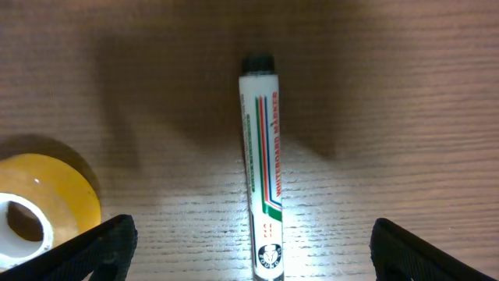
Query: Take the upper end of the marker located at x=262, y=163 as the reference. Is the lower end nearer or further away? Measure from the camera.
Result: further away
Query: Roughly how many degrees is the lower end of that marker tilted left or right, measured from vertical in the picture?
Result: 3° right
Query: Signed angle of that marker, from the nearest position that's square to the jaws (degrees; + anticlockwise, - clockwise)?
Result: 4
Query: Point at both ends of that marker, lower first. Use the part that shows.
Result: x=268, y=280 and x=256, y=55
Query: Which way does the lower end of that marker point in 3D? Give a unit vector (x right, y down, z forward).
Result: x=0.06, y=0.97, z=0.23
